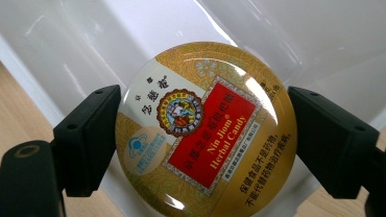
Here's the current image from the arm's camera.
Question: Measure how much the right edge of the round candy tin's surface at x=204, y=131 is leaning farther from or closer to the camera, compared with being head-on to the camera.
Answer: 4° farther

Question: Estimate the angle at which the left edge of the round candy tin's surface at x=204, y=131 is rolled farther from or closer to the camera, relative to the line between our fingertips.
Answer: 2° farther

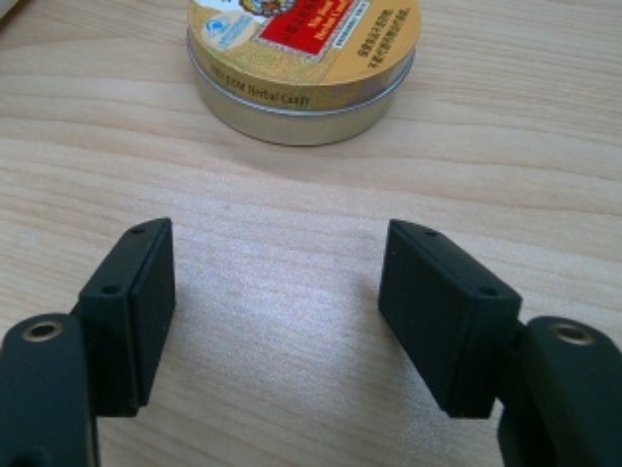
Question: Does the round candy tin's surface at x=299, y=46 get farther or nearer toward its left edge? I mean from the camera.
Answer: nearer

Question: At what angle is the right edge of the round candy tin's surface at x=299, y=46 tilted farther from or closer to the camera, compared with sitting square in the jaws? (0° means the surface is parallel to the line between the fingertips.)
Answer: 1° closer

